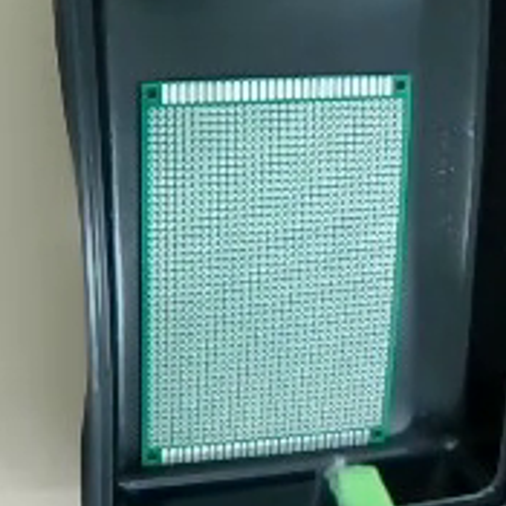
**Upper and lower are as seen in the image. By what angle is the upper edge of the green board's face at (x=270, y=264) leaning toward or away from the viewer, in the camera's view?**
Toward by 19°.

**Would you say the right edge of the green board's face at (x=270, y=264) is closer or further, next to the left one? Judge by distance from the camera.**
Further.

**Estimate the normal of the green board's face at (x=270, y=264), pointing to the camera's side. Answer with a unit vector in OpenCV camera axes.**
x=0.31, y=0.30, z=-0.90

